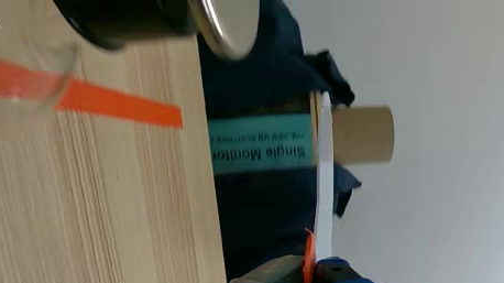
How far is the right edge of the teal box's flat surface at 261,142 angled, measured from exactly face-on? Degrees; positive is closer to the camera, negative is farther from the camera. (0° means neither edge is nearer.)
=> 5
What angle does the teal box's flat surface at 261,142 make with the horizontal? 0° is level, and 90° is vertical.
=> 79 degrees
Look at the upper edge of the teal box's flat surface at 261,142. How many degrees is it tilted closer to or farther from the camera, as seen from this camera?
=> 2 degrees farther
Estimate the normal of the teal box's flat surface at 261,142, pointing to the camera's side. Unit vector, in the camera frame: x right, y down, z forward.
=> (-0.11, -0.04, -0.99)
